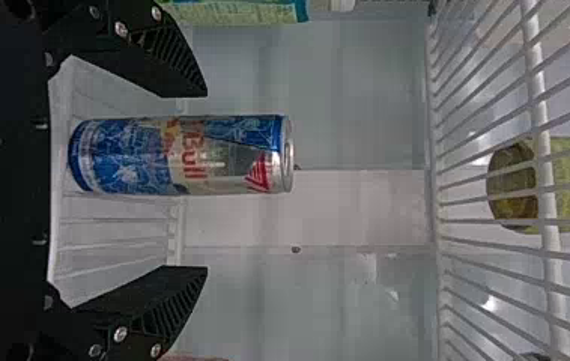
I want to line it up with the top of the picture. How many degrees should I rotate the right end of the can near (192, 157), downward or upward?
turn it down by 1 degree
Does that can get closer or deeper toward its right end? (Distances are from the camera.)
closer
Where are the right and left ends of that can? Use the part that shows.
(291, 154) and (69, 160)
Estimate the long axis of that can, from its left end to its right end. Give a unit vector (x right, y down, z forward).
x=0.99, y=-0.02, z=-0.10
